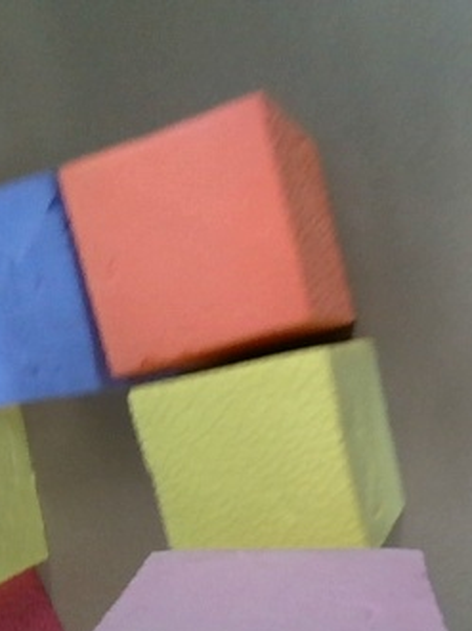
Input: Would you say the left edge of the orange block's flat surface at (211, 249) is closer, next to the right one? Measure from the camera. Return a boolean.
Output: False
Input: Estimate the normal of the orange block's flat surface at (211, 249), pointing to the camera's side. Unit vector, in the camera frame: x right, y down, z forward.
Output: x=-0.36, y=0.00, z=-0.93
